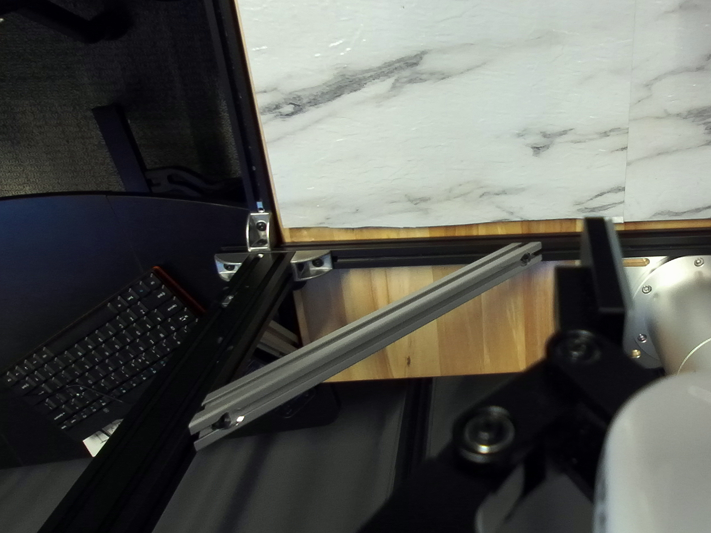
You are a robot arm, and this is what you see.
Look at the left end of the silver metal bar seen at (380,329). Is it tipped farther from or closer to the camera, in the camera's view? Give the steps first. Ends: left (187,430); right (540,244)
Axis, right to left (right, down, forward): [-0.84, 0.37, -0.40]
Result: Closer to the camera
